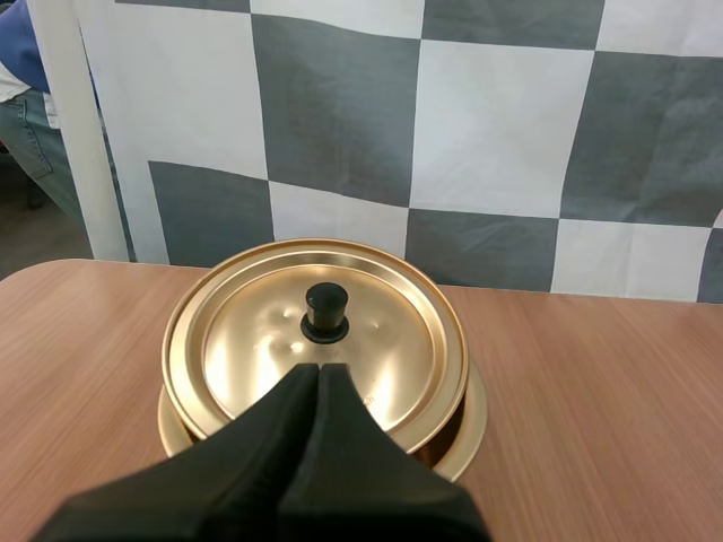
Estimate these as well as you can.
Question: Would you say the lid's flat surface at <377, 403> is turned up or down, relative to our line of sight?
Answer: up

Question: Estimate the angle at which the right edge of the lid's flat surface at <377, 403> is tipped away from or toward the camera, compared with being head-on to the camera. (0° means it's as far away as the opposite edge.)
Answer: away by 10°

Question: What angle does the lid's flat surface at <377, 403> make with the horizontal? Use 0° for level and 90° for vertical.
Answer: 9°

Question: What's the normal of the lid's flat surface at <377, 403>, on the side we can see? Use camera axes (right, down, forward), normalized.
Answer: [0.12, -0.79, -0.61]

